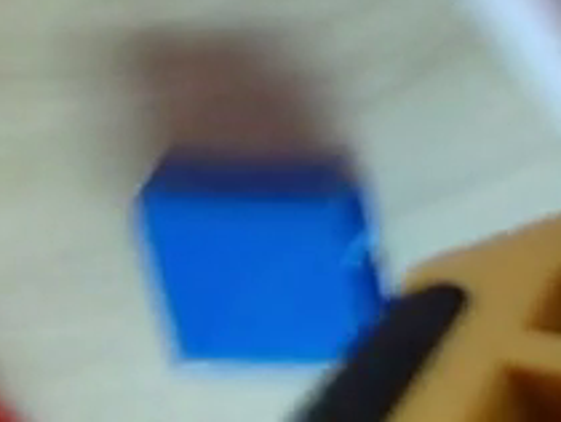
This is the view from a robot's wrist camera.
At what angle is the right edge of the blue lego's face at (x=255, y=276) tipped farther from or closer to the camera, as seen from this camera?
7° closer
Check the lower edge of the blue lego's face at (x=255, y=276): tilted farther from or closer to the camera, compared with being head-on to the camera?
farther
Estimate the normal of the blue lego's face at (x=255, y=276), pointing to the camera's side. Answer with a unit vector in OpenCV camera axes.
(-0.09, 0.33, -0.94)
